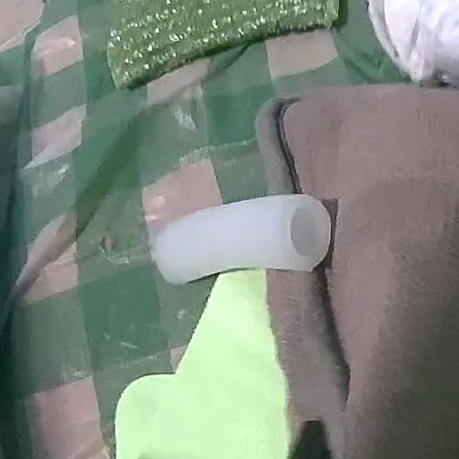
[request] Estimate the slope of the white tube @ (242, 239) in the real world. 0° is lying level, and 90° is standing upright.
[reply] 25 deg
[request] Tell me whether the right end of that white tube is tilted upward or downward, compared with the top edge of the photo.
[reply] Up
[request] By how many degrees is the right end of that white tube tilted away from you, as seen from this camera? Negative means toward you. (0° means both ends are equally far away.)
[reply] -48
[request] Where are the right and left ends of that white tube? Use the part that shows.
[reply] (332, 225) and (152, 254)
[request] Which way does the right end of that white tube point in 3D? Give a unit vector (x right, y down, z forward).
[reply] x=0.67, y=-0.12, z=-0.73
